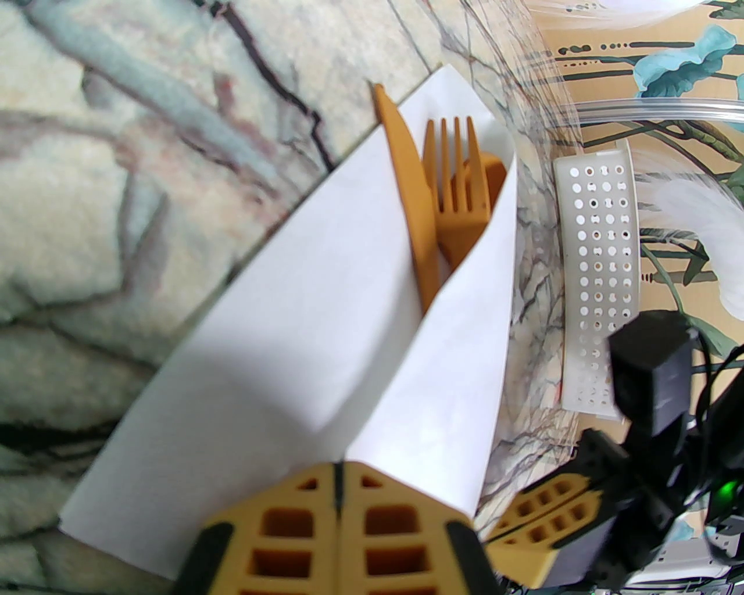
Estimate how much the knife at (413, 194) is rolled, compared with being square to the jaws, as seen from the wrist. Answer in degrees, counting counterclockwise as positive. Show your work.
Ends: upper (385, 82); lower (436, 310)
Axis, lower to upper (right, down, forward): (-0.21, -0.94, -0.28)
Fingers: (-0.12, -0.48, 0.87)
Result: 15
